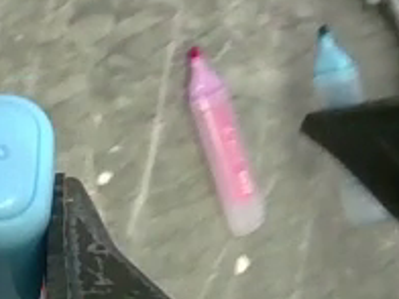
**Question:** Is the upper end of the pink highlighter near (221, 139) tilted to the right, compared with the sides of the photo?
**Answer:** No.

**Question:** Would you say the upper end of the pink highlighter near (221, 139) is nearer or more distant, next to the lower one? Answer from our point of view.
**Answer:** Nearer.

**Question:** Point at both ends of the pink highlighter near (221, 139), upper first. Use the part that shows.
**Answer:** (192, 47) and (250, 233)

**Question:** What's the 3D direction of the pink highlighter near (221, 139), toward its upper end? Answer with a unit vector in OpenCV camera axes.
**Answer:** x=-0.29, y=-0.92, z=-0.28

